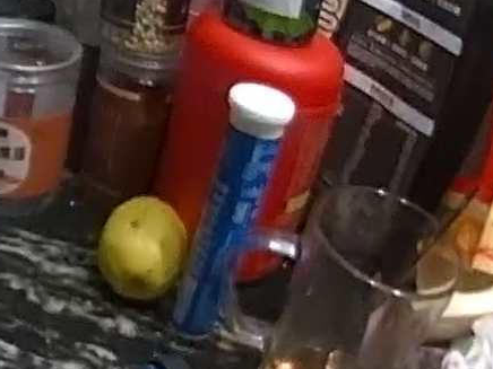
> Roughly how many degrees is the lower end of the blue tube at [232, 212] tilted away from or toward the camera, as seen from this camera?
31 deg away.
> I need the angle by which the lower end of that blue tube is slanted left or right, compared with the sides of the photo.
18 deg left.
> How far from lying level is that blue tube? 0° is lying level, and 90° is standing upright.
89 deg.
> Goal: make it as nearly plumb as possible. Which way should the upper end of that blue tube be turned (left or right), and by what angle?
Turn it 1 deg right.
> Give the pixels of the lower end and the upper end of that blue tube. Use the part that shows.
[187, 336] and [268, 85]
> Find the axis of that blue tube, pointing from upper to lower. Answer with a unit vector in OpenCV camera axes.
x=-0.27, y=0.84, z=0.47
